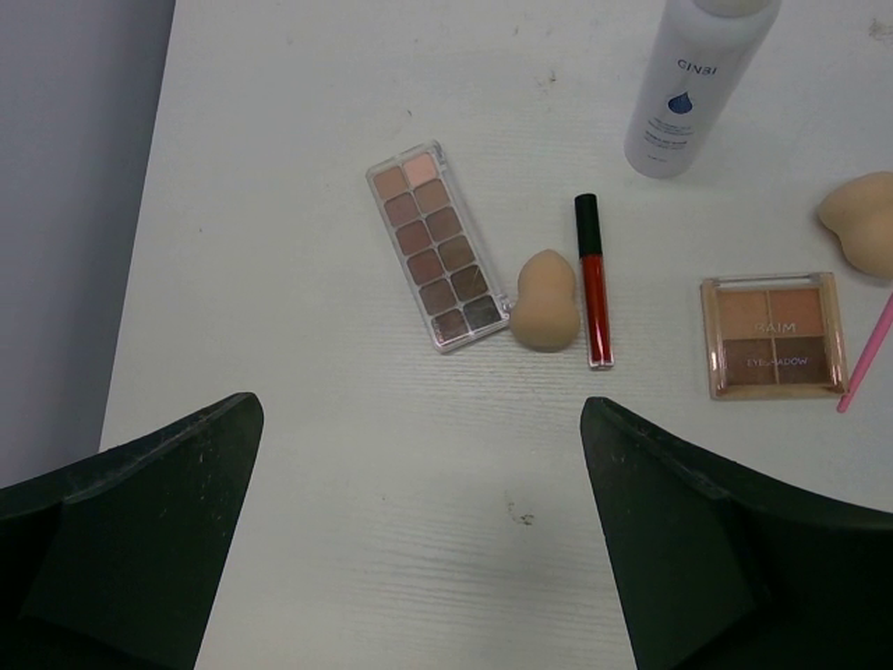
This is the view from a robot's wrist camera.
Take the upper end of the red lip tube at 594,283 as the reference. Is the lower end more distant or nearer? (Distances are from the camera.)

nearer

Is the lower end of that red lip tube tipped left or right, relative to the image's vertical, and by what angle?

right by 6 degrees

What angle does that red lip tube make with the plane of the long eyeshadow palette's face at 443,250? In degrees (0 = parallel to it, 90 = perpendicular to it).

2 degrees

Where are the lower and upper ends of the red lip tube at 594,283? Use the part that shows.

602,369 and 584,194

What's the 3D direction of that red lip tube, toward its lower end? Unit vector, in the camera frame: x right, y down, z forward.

x=0.06, y=0.99, z=-0.16

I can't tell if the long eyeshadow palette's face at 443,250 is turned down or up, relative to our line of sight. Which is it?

up

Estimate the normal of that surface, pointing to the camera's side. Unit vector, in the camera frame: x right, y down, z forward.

x=-0.17, y=-0.19, z=-0.97

